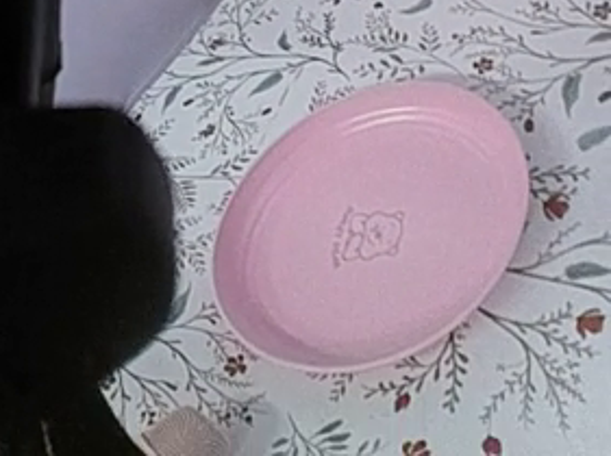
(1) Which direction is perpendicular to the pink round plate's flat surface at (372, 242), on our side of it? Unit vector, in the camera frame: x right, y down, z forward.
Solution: x=-0.38, y=-0.49, z=-0.78
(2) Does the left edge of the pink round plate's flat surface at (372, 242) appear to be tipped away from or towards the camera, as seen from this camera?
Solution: away from the camera
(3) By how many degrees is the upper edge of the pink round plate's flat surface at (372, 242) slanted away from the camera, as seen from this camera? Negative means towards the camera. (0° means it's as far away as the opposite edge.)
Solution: 30
